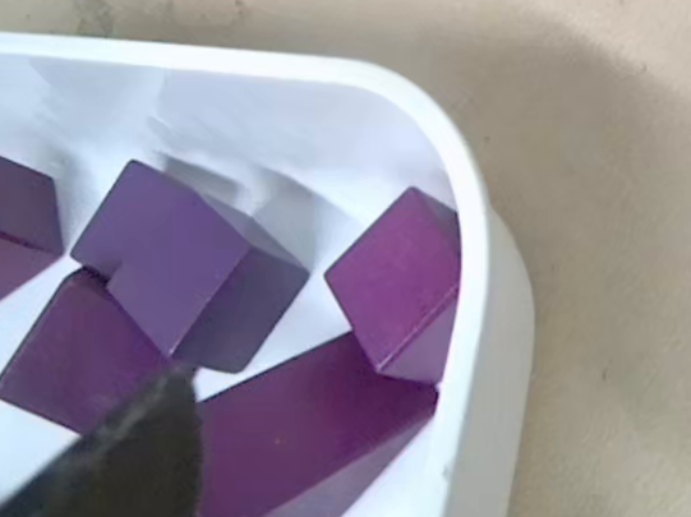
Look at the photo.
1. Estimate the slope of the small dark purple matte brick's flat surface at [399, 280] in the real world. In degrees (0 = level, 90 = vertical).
3 deg
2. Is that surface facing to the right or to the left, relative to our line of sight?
left
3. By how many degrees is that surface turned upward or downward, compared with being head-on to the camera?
up by 12 deg
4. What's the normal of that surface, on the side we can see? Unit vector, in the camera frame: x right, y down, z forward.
x=-0.53, y=-0.21, z=-0.82
